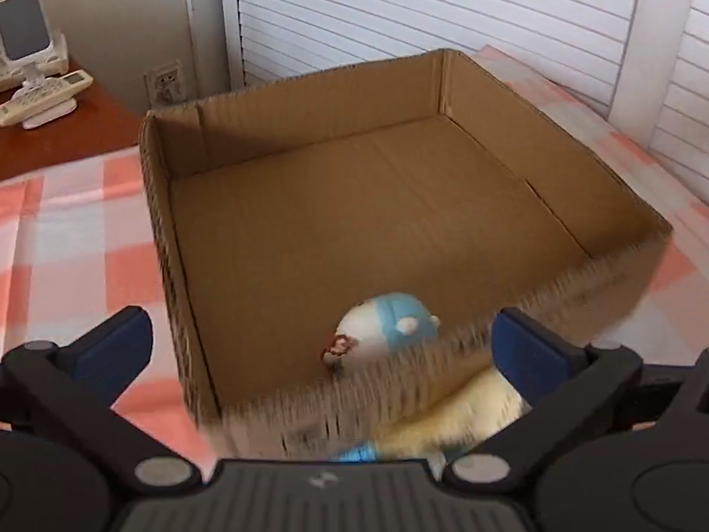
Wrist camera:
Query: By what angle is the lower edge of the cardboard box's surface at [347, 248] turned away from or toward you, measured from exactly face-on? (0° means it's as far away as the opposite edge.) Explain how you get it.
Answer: Normal (right, down, forward): (-0.01, -0.70, -0.71)
Result: 46° toward
